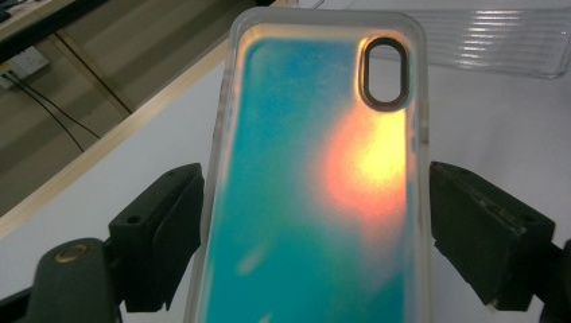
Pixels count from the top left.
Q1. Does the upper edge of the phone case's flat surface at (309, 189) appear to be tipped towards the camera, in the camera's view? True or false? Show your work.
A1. Normal (right, down, forward): (-0.04, -0.27, -0.96)
Result: false

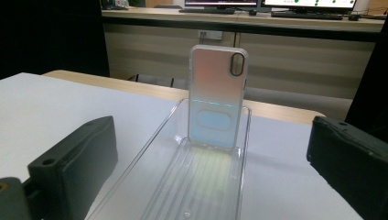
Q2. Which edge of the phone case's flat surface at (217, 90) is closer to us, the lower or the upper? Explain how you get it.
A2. Normal (right, down, forward): (-0.26, 0.45, -0.86)
Result: upper

